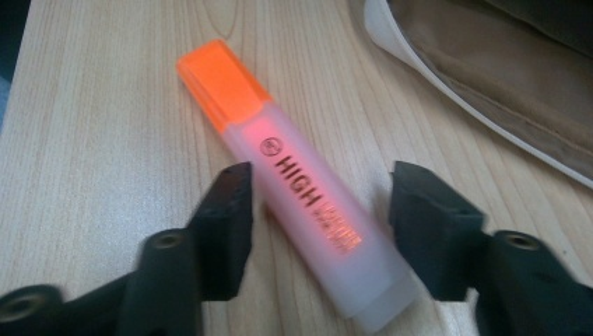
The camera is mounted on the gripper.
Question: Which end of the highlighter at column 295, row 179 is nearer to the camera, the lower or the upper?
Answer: Lower

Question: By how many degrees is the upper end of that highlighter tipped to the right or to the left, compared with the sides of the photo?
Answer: Left by 36°

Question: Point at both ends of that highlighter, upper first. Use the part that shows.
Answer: column 198, row 45 and column 396, row 316

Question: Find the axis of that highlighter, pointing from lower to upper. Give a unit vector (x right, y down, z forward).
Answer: (-0.57, -0.77, 0.28)

